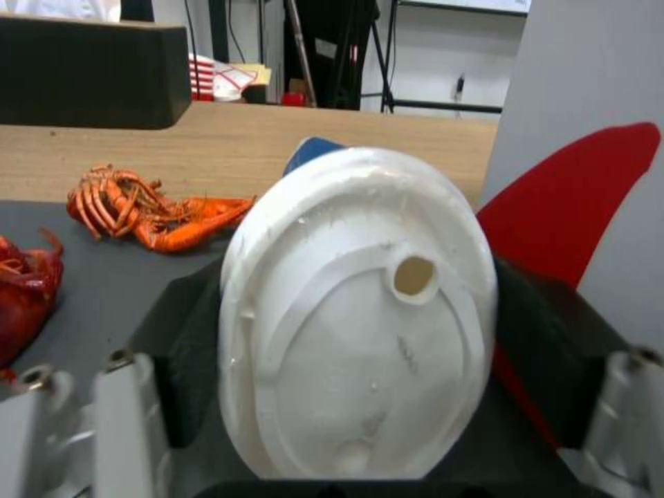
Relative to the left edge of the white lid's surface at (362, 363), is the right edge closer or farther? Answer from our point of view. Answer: Farther.
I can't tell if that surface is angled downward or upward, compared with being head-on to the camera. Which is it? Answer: Downward.
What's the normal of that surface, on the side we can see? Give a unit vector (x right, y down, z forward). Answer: (0.16, 0.34, -0.93)
